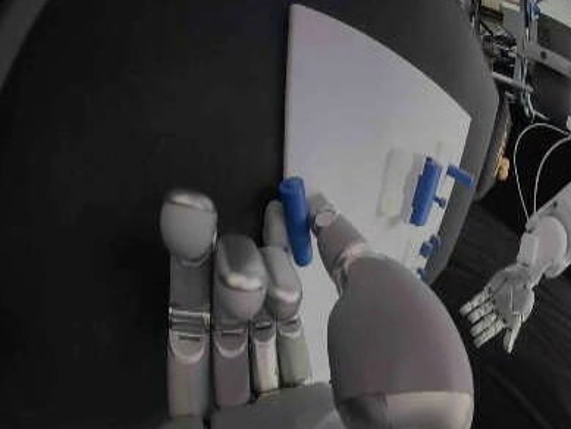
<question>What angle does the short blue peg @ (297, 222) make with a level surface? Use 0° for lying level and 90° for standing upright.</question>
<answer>1 deg</answer>
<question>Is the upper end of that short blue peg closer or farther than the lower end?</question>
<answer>closer</answer>
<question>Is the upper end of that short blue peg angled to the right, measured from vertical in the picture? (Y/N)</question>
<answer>N</answer>
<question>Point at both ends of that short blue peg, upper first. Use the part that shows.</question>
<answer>(291, 176) and (304, 266)</answer>
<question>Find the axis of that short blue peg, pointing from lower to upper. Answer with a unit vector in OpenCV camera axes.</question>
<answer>x=-0.19, y=-0.82, z=-0.54</answer>
